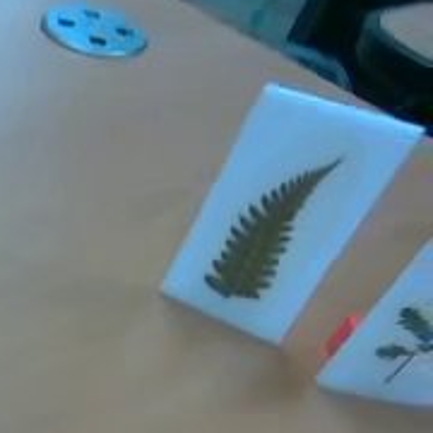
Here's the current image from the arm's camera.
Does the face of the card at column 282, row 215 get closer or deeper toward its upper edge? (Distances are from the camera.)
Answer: Closer
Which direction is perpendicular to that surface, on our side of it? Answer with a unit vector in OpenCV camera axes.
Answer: x=-0.19, y=0.33, z=-0.92
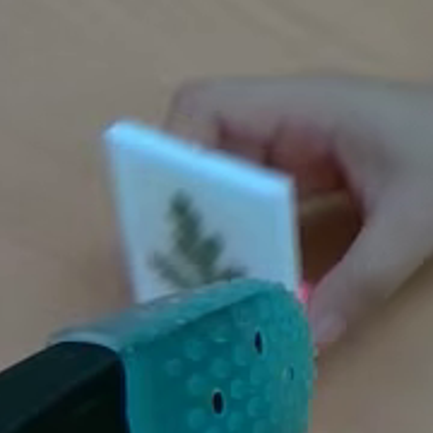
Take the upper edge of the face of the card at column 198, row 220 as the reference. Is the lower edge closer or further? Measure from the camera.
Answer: Further
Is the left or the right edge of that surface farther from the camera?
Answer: The left edge
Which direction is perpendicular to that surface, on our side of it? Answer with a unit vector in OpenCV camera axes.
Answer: x=-0.58, y=0.52, z=-0.62
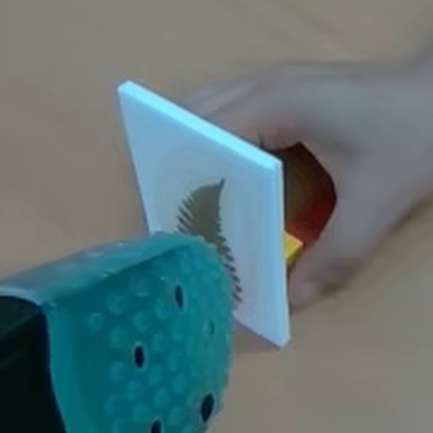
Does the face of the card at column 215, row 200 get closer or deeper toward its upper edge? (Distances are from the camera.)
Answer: Closer
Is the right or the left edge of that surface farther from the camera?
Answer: The left edge
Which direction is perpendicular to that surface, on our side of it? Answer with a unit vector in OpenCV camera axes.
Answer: x=-0.62, y=0.62, z=-0.48
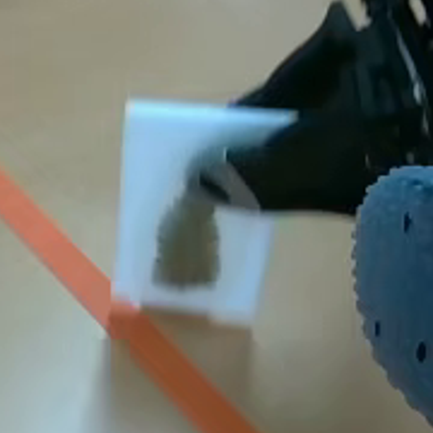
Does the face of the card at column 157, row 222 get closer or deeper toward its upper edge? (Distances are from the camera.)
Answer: Closer
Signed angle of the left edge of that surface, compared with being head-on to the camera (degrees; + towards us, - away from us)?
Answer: 7
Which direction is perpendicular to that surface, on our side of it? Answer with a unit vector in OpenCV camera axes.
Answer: x=0.13, y=0.65, z=-0.75
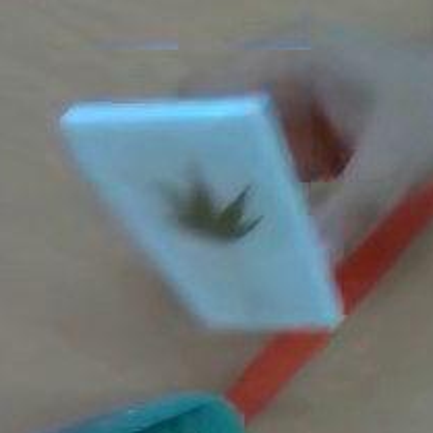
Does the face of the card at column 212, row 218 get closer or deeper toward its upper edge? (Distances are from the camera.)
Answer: Closer
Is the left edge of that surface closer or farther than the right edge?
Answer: Farther
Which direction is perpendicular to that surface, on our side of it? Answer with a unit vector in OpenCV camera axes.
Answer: x=-0.25, y=0.66, z=-0.71
